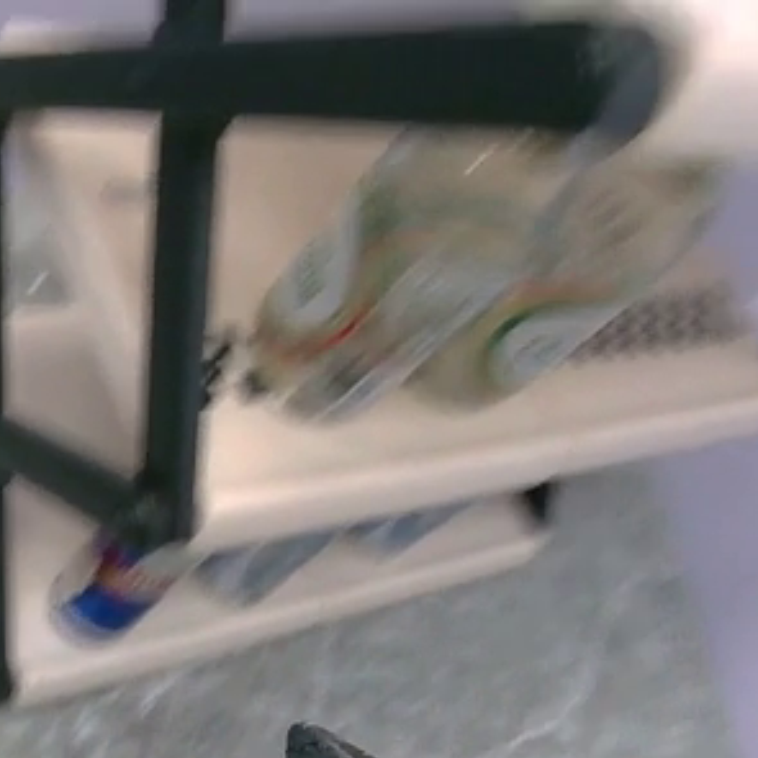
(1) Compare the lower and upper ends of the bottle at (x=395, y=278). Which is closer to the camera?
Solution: Upper
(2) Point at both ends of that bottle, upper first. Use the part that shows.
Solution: (x=542, y=121) and (x=269, y=412)
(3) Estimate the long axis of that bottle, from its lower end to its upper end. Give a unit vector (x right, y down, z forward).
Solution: [0.62, -0.61, -0.49]
